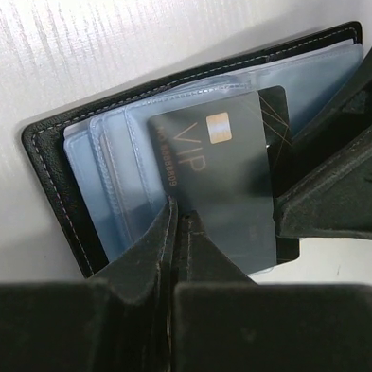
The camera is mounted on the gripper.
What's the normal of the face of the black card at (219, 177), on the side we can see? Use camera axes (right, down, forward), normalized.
x=0.21, y=0.36, z=-0.91
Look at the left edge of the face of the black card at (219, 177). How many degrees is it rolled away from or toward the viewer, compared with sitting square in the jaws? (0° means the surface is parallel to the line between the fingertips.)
Toward the viewer by 15 degrees
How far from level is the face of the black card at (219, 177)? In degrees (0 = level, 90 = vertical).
23 degrees
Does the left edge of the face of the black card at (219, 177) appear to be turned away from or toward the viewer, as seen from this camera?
Toward the viewer
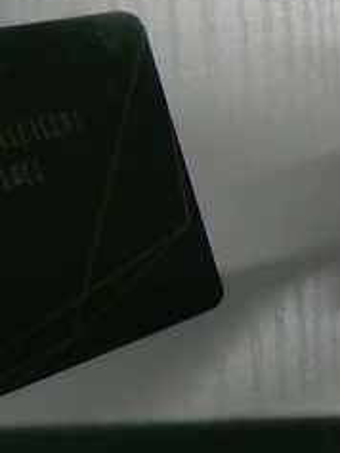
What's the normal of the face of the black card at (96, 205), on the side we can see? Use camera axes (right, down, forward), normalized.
x=0.31, y=0.21, z=-0.93
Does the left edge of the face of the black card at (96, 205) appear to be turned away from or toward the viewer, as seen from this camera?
Toward the viewer
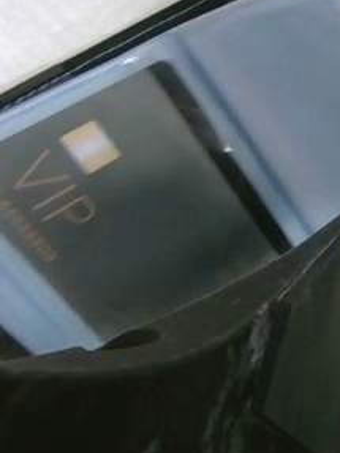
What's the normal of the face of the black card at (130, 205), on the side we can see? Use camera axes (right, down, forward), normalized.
x=0.20, y=0.21, z=-0.96
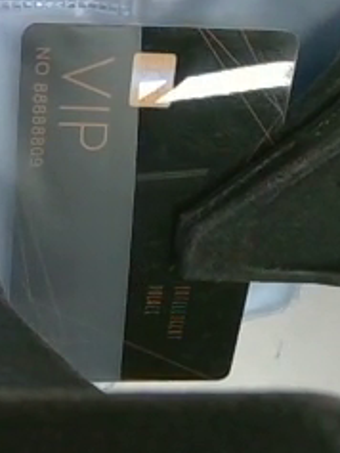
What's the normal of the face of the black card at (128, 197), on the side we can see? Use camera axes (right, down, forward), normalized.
x=0.29, y=0.41, z=-0.87
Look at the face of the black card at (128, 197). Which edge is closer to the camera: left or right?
The left edge
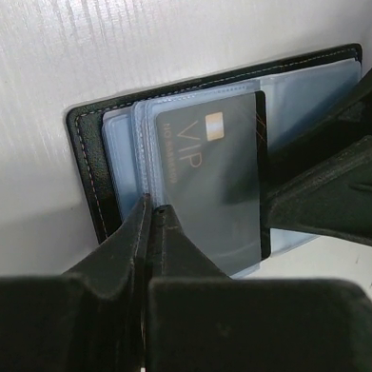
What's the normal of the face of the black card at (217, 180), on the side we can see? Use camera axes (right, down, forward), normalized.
x=0.51, y=0.28, z=-0.81
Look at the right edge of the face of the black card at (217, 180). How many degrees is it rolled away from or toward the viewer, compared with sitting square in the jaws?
Away from the viewer by 29 degrees
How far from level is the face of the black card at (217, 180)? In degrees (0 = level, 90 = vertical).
1 degree
